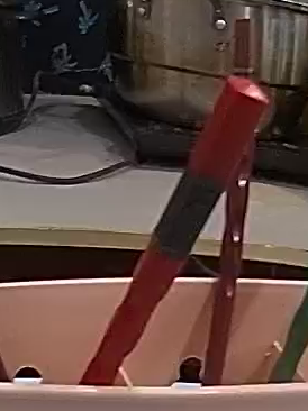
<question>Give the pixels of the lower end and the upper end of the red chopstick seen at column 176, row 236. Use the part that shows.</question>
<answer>column 92, row 389 and column 253, row 82</answer>
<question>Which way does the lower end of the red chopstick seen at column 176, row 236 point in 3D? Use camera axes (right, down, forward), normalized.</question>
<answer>(-0.38, 0.77, 0.51)</answer>
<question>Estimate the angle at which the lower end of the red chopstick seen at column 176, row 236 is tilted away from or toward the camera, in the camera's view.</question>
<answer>Away by 34 degrees.</answer>
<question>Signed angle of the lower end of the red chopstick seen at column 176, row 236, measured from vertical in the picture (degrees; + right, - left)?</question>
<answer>-28</answer>
